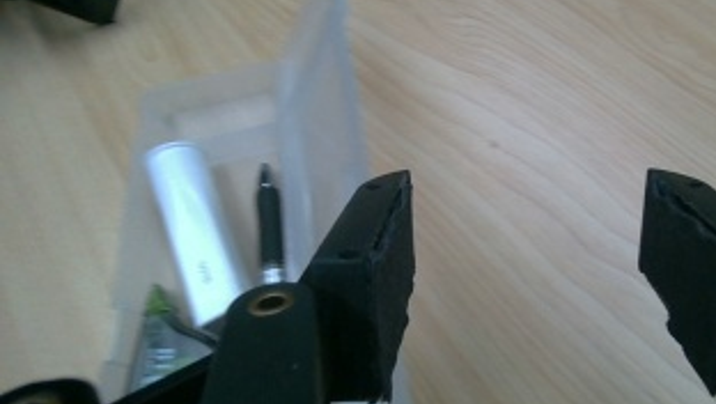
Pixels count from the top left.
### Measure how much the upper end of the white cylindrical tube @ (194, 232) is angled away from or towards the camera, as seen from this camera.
30 degrees away

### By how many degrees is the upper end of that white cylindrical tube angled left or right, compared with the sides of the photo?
15 degrees left

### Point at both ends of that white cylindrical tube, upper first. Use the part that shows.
(170, 143) and (219, 320)

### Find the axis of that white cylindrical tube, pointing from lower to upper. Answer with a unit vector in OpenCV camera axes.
(-0.36, -0.82, 0.45)

